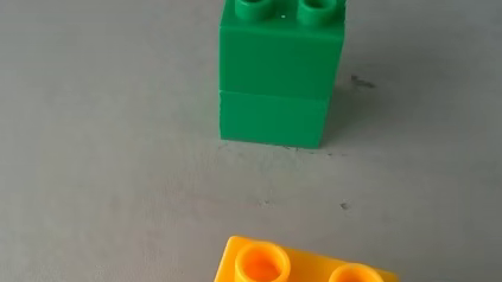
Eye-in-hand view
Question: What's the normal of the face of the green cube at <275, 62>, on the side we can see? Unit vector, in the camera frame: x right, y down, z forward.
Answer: [-0.12, 0.66, -0.74]

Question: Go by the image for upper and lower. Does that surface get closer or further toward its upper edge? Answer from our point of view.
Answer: closer

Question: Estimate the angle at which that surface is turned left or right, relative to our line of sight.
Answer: 5 degrees left

